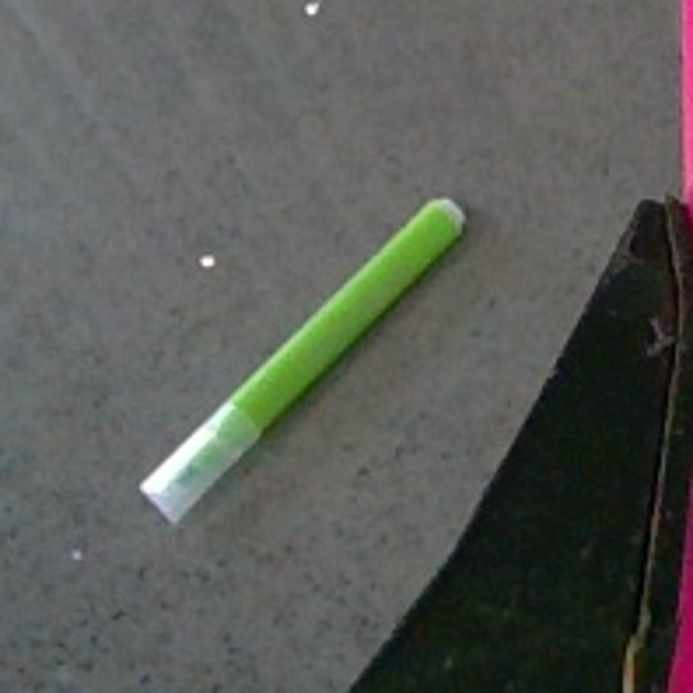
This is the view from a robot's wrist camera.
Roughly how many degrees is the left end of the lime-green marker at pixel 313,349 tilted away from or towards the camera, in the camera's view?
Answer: towards by 10 deg
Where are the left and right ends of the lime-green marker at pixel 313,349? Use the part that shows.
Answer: 155,506 and 457,205
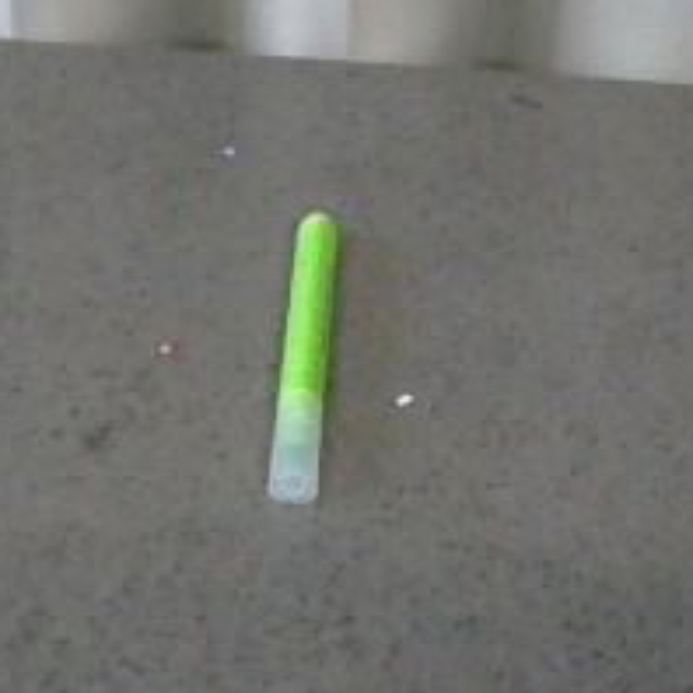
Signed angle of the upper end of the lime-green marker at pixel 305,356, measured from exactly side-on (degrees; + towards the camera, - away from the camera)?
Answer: -45
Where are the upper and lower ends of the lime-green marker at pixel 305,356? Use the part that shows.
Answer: 318,214 and 292,503
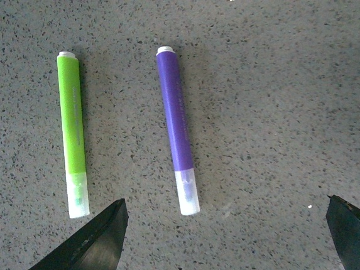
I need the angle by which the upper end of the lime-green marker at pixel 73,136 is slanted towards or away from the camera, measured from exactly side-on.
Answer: away by 4 deg
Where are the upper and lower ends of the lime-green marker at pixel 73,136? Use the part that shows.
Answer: 67,51 and 79,217
